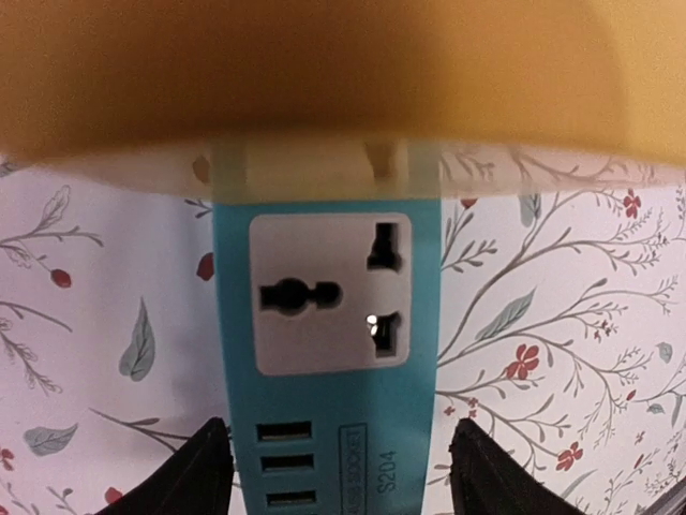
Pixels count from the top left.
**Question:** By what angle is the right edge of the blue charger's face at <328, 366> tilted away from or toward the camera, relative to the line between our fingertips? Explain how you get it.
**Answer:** Normal (right, down, forward): [0.19, 0.09, -0.98]
Line between the fingertips: [1.00, 0.00, 0.01]
Result: 11° away

